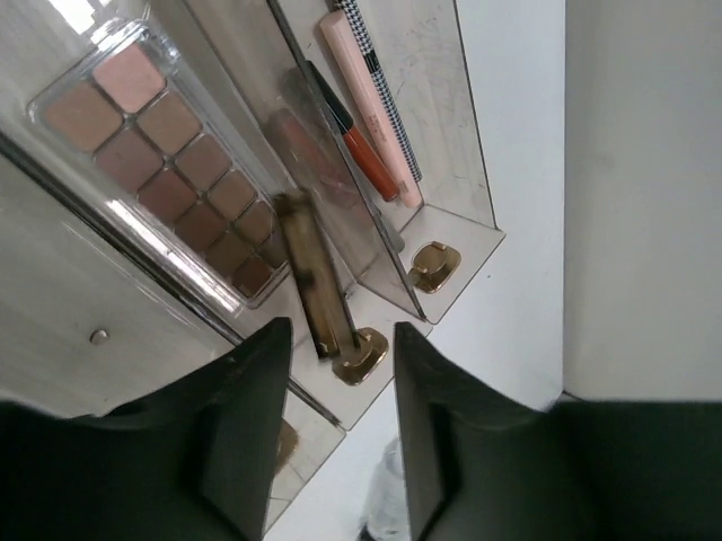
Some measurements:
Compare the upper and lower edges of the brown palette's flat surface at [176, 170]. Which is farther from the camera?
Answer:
Lower.
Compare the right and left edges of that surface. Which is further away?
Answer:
Right.
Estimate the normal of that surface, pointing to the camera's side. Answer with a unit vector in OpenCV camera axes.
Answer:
(0.69, 0.39, -0.61)
